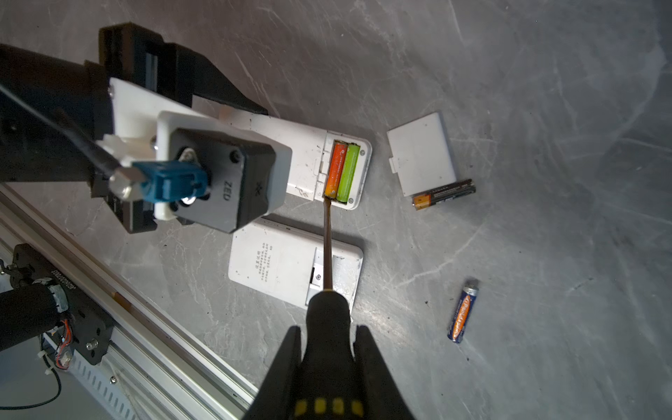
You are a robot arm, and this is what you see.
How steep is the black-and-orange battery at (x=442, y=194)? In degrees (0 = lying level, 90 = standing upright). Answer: 0 degrees
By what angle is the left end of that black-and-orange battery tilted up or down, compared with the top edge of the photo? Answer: Down by 17 degrees
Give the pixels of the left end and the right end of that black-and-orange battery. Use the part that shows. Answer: (x=412, y=203) and (x=474, y=184)
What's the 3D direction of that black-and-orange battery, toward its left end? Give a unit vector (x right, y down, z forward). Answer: (-0.92, 0.29, 0.28)
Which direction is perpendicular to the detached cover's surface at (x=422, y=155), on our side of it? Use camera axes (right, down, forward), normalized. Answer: (-0.33, 0.13, -0.94)
